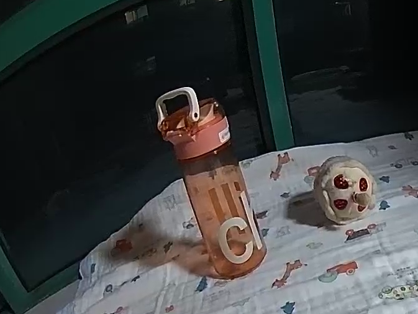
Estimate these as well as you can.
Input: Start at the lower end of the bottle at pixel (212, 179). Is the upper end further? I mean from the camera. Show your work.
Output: Ends: upper (186, 84); lower (246, 273)
Axis, lower to upper (right, down, forward): (-0.33, -0.92, -0.22)
Result: No.
